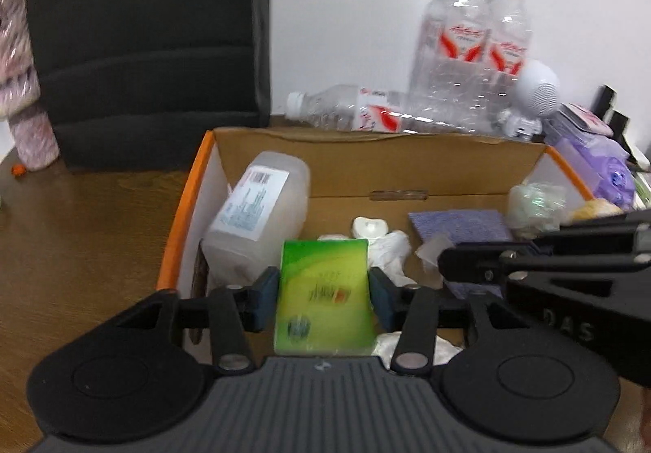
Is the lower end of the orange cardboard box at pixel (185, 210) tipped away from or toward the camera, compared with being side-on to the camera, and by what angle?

42° toward

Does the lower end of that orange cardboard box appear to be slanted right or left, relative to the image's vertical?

left

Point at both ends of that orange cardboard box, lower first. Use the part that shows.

(164, 292) and (212, 131)

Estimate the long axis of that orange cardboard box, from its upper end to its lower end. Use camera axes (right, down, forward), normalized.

(0.07, 0.78, -0.62)

